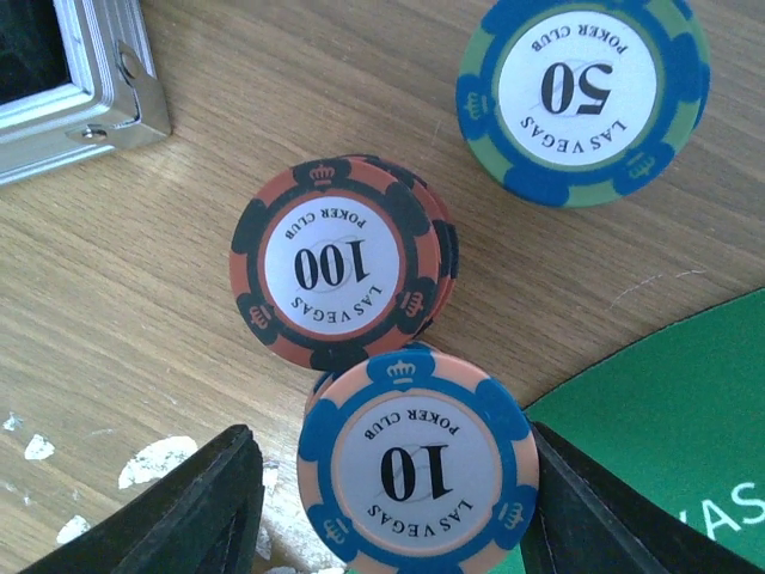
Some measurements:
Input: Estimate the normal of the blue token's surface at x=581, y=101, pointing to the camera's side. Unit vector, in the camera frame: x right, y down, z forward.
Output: [-0.13, 0.05, -0.99]
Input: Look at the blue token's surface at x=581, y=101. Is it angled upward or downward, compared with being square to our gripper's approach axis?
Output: upward
